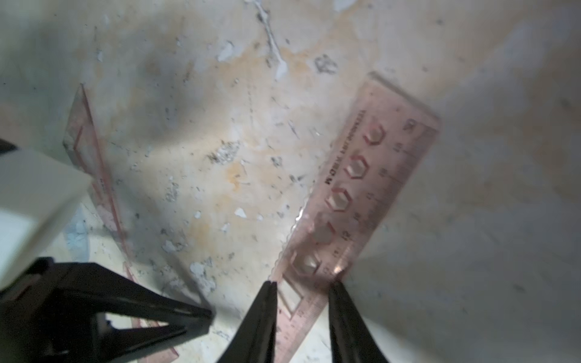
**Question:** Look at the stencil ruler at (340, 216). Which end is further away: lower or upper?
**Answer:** Lower

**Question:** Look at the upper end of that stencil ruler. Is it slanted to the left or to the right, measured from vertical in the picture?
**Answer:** Right

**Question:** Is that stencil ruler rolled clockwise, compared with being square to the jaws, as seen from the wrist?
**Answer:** Yep

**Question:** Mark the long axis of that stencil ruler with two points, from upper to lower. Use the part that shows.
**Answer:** (406, 85) and (268, 357)

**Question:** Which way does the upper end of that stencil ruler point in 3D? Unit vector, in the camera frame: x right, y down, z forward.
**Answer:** x=0.36, y=-0.86, z=-0.36

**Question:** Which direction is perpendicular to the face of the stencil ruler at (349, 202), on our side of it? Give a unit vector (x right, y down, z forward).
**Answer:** x=-0.42, y=0.20, z=-0.88

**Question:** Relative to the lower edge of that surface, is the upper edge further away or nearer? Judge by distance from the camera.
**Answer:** Nearer

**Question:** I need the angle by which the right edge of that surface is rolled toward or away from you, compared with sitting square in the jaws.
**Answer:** 22 degrees toward

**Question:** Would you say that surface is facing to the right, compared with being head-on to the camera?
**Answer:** Nope

